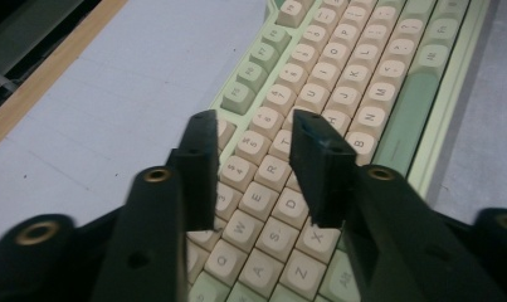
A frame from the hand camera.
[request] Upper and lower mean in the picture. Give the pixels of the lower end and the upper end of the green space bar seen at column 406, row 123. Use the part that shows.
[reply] column 389, row 170 and column 425, row 72
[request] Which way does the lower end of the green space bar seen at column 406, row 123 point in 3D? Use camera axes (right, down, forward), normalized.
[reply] x=-0.46, y=0.83, z=-0.32
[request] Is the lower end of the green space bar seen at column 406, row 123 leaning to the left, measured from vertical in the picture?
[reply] yes
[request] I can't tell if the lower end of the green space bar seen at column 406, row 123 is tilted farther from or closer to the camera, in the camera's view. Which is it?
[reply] closer
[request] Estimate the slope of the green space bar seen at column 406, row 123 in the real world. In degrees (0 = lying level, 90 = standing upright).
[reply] 0°
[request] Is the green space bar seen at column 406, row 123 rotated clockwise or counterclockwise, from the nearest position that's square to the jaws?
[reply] CW
